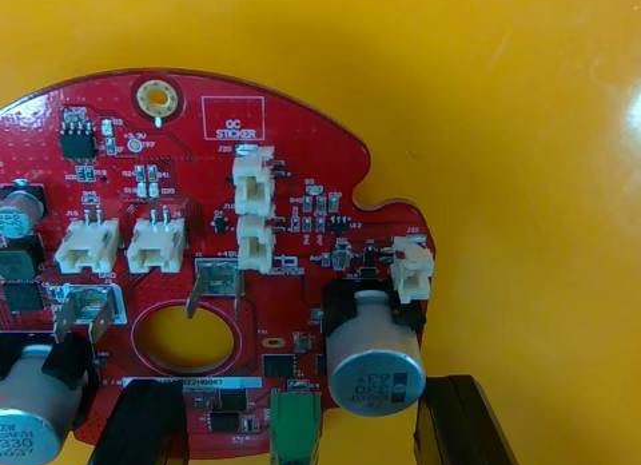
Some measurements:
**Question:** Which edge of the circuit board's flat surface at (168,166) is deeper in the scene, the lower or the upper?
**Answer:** lower

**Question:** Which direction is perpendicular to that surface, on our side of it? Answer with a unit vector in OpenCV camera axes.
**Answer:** x=0.05, y=0.58, z=-0.81

